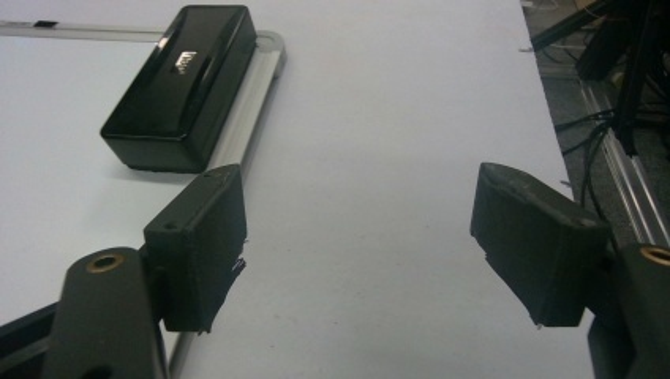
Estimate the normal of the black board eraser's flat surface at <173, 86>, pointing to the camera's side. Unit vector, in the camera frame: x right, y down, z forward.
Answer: (-0.04, -0.54, -0.84)
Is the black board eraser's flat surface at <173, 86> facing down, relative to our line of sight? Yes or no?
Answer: no
